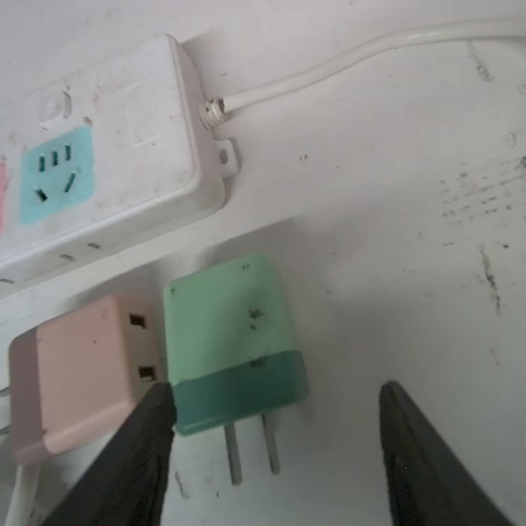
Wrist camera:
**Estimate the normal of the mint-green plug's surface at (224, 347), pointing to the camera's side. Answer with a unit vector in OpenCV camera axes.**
(-0.26, -0.19, -0.95)

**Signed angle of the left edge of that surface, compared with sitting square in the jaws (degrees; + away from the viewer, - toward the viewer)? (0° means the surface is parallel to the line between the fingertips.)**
14

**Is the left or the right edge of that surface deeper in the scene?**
left

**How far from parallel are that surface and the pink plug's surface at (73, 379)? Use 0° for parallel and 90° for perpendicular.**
8°

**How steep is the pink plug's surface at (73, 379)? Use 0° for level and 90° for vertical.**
8°

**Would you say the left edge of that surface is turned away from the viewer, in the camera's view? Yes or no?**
yes

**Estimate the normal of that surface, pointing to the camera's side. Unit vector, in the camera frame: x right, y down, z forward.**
(-0.14, -0.14, -0.98)

